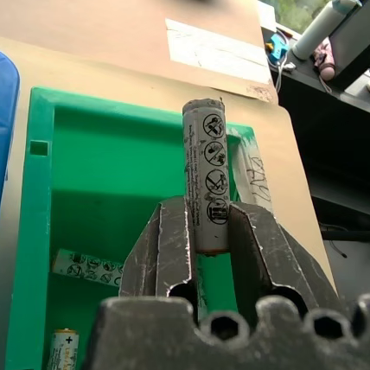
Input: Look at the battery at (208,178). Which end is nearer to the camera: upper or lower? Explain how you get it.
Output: Ends: upper (206,99); lower (210,255)
Axis, lower to upper (right, down, forward): (-0.01, -0.95, 0.31)
Result: Lower.
